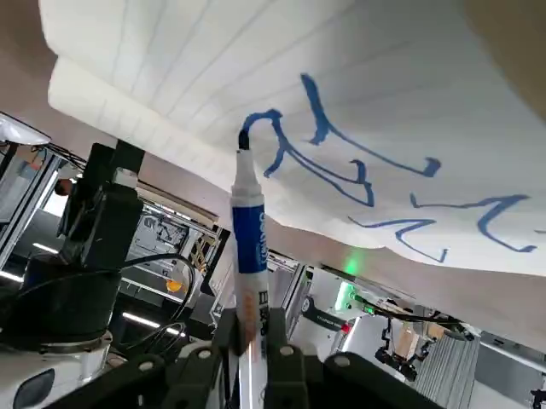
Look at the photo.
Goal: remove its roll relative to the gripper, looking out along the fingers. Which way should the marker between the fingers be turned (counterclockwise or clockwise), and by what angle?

Turn it 2° clockwise.

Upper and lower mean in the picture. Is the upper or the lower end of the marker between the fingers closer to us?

Upper.

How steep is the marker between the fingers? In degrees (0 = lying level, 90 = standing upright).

59°.

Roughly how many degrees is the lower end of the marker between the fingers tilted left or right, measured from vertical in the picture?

3° right.

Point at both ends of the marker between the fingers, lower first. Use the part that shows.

(257, 407) and (244, 129)

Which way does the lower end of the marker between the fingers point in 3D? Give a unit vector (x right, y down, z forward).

x=0.04, y=0.99, z=0.14

